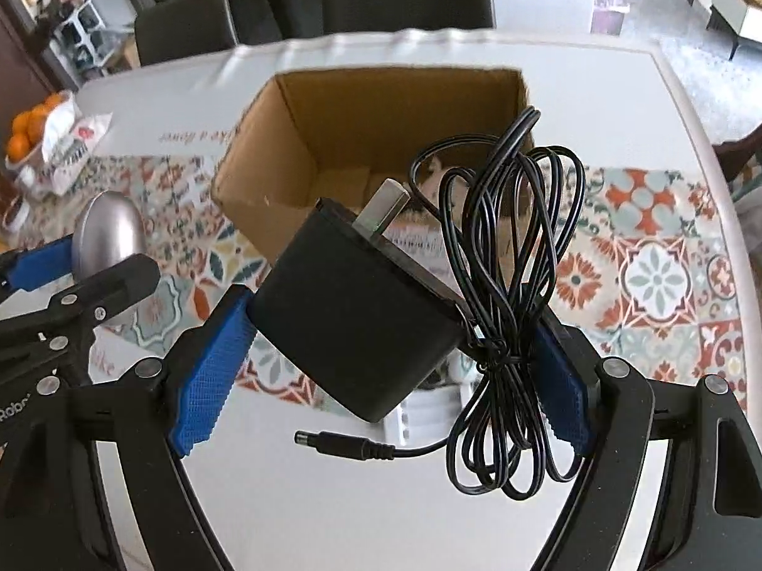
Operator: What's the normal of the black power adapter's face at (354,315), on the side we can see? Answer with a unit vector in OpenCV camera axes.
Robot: (-0.24, 0.23, -0.94)
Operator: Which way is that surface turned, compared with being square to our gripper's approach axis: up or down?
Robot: Up
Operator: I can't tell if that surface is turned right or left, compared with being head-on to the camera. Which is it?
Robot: Left
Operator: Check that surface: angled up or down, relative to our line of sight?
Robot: Down
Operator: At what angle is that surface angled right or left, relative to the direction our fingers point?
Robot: 15° left
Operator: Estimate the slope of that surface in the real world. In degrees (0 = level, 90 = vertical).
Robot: 36°
